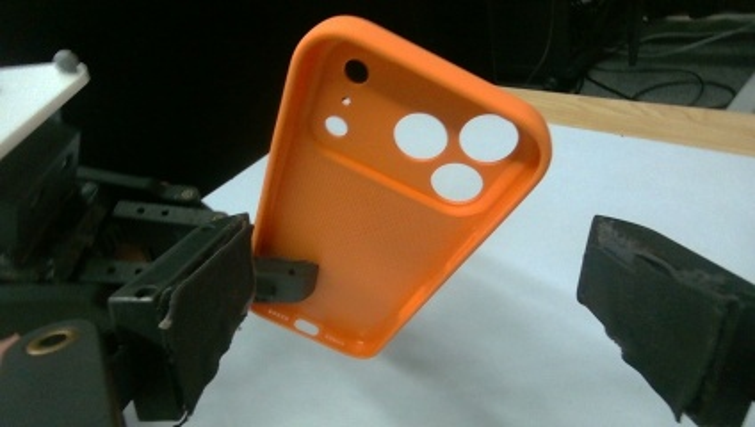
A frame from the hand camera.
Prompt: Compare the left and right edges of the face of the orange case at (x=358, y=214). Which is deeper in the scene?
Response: Left

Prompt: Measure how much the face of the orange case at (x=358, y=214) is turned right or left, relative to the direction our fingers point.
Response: Left by 17 degrees

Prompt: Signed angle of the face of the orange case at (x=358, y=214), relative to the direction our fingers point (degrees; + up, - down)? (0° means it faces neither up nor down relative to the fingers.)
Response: -22

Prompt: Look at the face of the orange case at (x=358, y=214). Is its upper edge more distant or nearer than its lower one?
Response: Nearer

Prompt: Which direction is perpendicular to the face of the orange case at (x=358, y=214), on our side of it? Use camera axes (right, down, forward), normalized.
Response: [-0.27, 0.62, -0.74]

